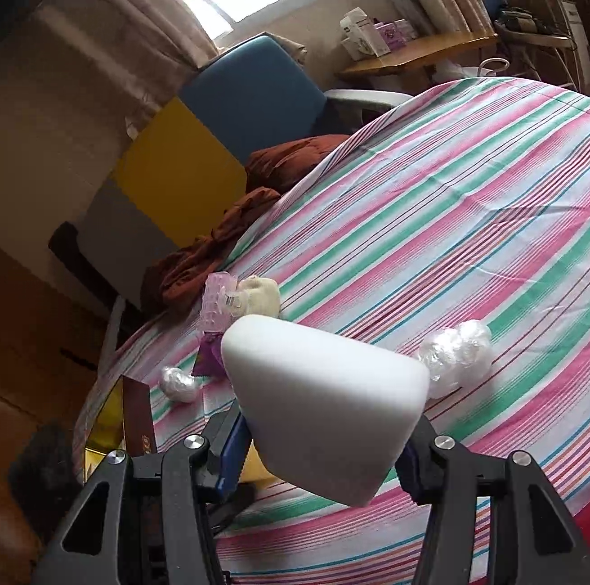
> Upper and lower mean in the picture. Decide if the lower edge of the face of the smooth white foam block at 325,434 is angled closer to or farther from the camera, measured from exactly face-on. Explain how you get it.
Normal (right, down, forward): [-0.42, 0.48, -0.77]
Result: Farther
